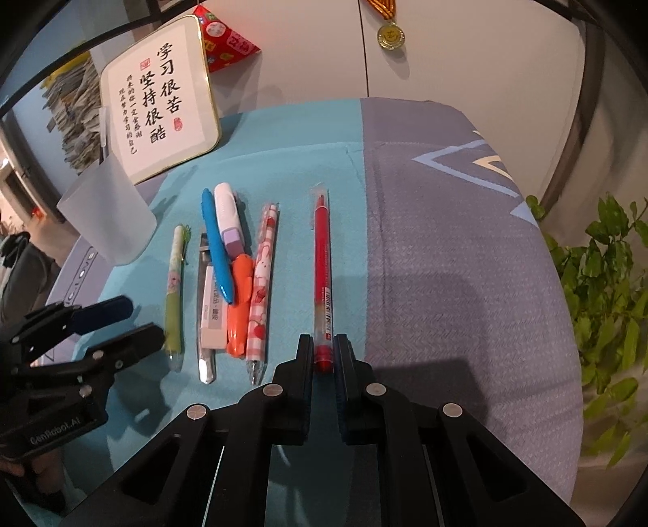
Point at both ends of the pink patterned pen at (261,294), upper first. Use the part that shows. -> (273,203) and (254,386)
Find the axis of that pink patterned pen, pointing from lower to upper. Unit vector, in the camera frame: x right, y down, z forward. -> (-0.03, -0.81, 0.59)
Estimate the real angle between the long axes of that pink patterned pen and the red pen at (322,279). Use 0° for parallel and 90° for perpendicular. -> 1°.
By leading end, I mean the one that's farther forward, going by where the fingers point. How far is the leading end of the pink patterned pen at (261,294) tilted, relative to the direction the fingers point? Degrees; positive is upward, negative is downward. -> 42
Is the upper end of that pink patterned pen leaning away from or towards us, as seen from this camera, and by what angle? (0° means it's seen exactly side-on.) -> 33° away from us.
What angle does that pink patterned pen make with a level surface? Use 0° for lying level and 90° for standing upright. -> 0°.
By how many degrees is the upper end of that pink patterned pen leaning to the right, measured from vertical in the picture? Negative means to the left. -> 6
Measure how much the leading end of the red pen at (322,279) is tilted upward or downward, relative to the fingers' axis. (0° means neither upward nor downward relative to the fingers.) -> 43° upward.
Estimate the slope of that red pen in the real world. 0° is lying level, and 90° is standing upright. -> 0°.
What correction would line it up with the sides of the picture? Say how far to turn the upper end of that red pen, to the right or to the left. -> Turn it 1° to the right.
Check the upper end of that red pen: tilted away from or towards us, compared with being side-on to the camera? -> Away from us.
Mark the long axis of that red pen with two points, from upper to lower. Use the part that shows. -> (320,186) and (324,373)
